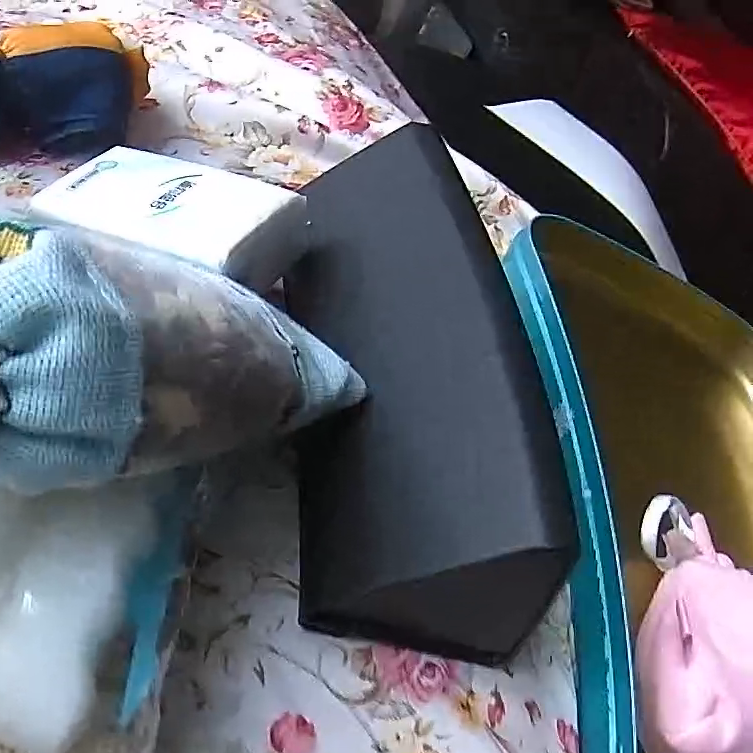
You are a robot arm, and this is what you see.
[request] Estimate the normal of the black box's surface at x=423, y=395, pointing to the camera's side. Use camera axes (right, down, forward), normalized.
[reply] [-0.51, -0.54, -0.67]
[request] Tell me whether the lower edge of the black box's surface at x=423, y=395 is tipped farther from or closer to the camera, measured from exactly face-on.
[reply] Closer to the camera
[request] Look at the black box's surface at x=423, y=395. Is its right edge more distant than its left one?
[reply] No
